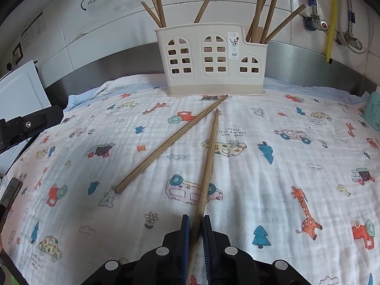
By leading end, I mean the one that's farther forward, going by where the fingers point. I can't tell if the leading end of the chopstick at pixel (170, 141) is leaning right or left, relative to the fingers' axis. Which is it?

Right.

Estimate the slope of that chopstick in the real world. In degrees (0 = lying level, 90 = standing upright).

1 degree.

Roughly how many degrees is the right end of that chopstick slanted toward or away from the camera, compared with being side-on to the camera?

37 degrees away.

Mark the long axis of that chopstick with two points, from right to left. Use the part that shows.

(227, 95) and (116, 192)

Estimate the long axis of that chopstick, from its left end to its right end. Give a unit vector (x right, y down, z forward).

(0.60, -0.56, 0.57)

